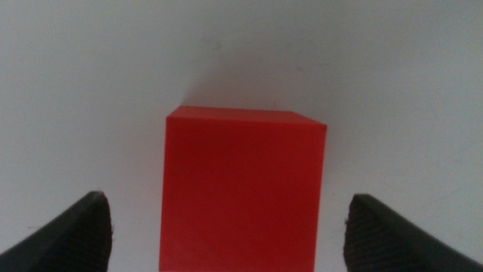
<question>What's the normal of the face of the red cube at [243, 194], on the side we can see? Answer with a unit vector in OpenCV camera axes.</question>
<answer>(0.11, 0.14, -0.98)</answer>
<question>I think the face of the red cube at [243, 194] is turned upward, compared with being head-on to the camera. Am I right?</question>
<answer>no</answer>
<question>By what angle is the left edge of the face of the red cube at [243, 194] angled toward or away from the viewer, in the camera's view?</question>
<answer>7° toward the viewer</answer>
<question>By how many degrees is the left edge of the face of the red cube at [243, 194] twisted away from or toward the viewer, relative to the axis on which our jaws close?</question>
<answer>2° toward the viewer</answer>
